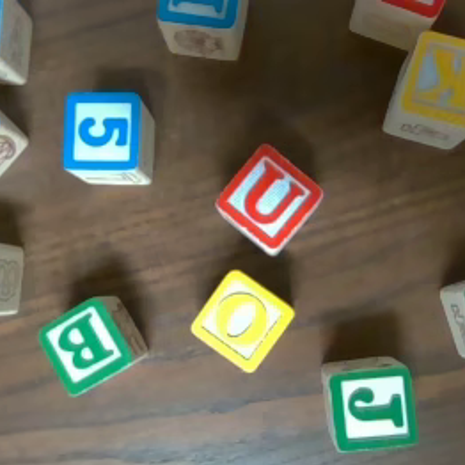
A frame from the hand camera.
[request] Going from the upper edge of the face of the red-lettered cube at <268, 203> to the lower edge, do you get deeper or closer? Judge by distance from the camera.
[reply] closer
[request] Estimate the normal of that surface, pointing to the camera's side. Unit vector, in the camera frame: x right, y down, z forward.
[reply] (-0.07, -0.12, -0.99)
